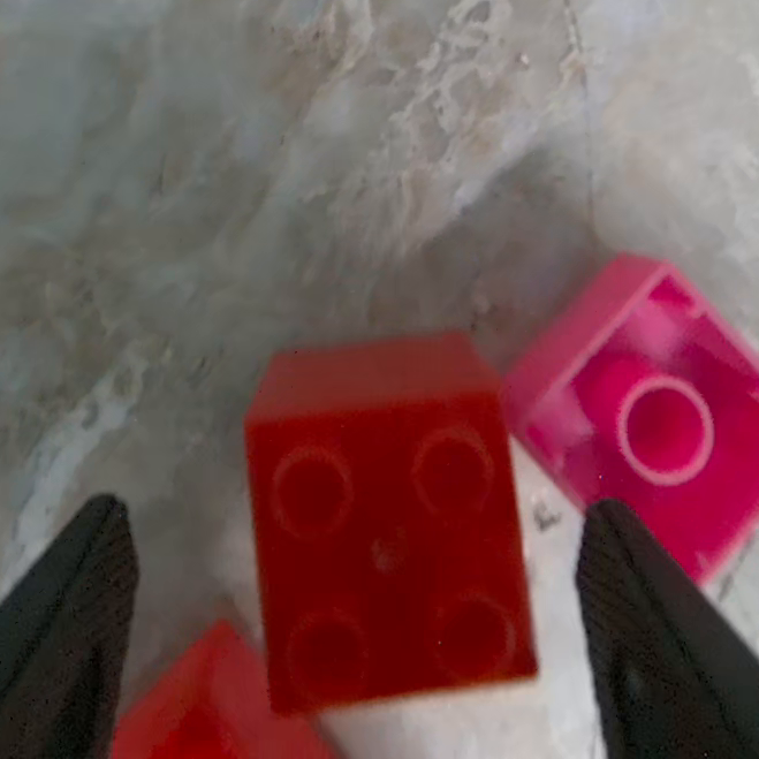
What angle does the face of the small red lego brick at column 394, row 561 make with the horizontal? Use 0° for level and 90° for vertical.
2 degrees
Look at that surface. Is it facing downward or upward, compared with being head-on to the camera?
down
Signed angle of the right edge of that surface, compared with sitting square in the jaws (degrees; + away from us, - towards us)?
-1
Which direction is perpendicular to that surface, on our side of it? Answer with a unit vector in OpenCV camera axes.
x=0.02, y=0.19, z=-0.98
